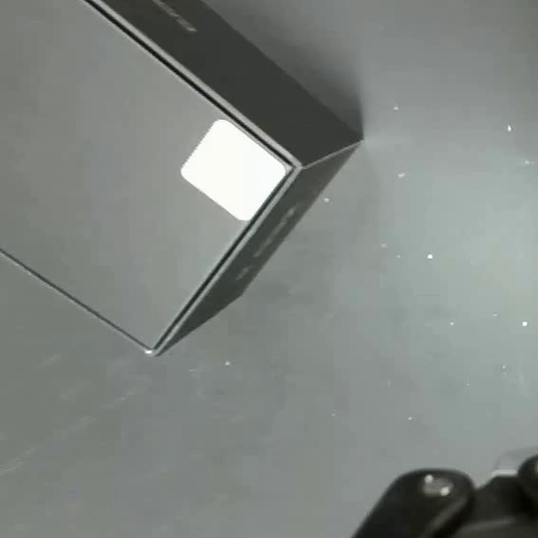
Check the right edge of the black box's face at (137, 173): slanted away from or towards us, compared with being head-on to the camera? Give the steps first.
Normal (right, down, forward): x=-0.38, y=0.31, z=-0.87
Result: Towards us
